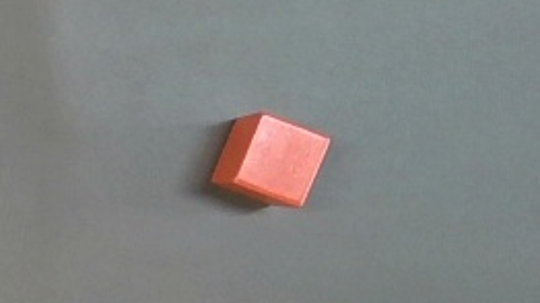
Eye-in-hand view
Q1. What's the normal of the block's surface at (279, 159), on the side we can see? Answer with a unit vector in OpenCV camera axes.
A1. (0.38, -0.02, -0.92)

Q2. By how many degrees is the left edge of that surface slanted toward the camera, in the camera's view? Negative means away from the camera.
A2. 23

